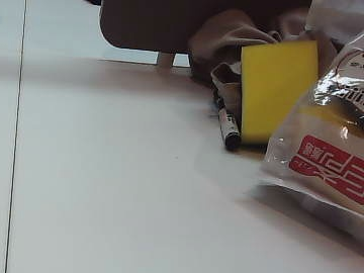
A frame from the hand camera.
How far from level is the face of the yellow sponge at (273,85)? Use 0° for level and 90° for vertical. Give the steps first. Normal (right, down, forward): x=-0.05, y=-0.42, z=-0.91
Up: x=0.24, y=-0.89, z=-0.39
Result: 45°
